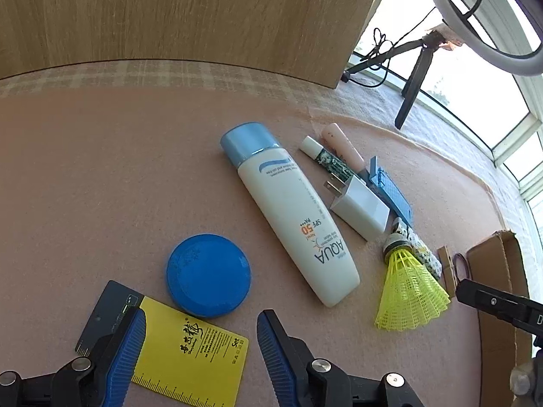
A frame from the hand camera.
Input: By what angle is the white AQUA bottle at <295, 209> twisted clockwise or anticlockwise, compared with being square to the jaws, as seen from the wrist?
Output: Anticlockwise by 32°.
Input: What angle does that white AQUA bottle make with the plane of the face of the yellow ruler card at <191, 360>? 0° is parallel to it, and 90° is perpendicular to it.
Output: 2°.
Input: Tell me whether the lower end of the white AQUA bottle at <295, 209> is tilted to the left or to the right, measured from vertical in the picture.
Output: Right.
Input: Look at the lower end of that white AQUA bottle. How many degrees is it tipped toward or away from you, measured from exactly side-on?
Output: Toward by 10°.
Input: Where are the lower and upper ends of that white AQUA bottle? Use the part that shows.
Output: <345, 298> and <236, 125>
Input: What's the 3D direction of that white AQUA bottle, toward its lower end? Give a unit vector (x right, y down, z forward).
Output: (0.52, 0.82, -0.22)
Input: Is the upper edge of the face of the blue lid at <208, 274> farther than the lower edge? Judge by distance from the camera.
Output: Yes.
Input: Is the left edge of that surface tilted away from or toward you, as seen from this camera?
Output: Toward.
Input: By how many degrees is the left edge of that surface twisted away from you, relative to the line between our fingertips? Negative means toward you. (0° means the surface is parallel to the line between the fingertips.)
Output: -8
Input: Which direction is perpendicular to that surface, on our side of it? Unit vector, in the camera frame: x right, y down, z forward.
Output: (0.38, -0.48, -0.79)
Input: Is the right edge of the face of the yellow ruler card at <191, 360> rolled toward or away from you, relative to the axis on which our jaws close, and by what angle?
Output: Away by 8°.
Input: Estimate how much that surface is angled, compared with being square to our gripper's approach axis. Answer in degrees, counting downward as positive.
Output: -37
